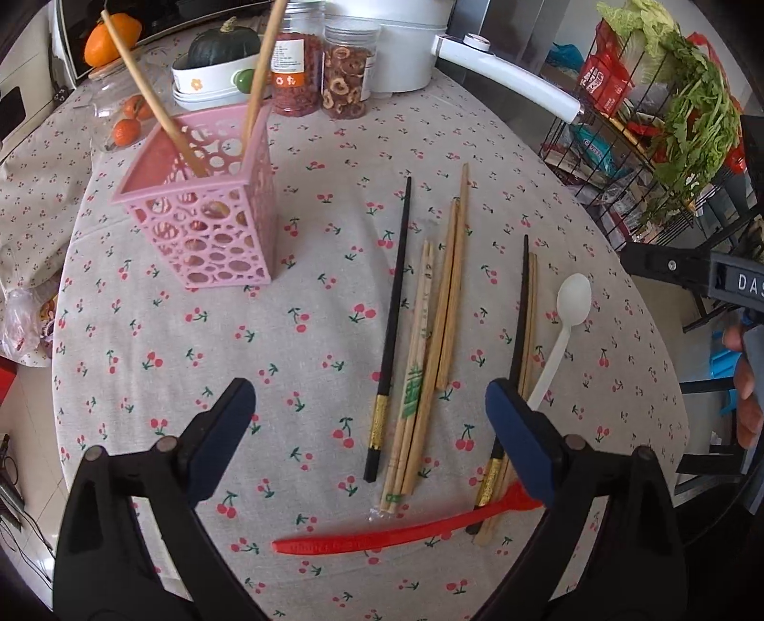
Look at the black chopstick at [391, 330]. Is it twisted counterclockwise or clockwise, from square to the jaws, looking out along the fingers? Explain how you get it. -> Ends: upper [409, 176]; lower [369, 482]
Axis, lower to upper (right, down, forward): x=0.13, y=-0.88, z=0.45
Fingers: x=-0.05, y=-0.30, z=0.95
Result: Clockwise
